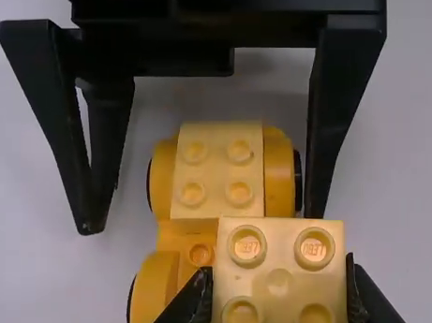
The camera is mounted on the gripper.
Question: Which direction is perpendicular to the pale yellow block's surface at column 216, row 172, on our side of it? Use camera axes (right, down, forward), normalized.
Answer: (-0.15, -0.45, -0.88)

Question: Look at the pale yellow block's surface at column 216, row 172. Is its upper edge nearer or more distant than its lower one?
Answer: more distant

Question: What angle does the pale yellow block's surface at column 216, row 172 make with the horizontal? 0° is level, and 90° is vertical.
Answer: 1 deg

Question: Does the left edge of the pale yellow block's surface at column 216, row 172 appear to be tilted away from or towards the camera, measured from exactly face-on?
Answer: away

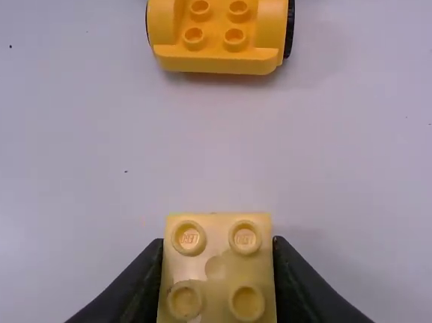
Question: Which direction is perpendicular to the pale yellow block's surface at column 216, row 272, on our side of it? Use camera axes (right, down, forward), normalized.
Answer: (-0.04, -0.31, -0.95)

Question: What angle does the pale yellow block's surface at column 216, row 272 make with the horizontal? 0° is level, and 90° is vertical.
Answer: 5 deg

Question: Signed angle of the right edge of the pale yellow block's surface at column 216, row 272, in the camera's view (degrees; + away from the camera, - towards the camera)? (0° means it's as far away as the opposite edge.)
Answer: -2

